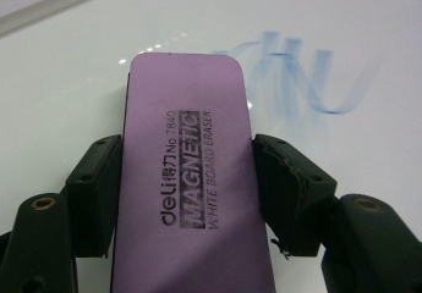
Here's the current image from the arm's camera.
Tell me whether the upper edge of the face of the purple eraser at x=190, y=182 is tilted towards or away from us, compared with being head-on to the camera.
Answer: Away.
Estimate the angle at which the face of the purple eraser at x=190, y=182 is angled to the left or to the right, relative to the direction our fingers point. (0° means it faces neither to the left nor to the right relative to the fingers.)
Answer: 2° right.
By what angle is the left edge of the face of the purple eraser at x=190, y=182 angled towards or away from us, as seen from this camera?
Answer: 8° towards.
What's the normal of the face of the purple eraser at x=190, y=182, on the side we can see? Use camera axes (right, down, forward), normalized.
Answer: (0.19, -0.42, -0.89)
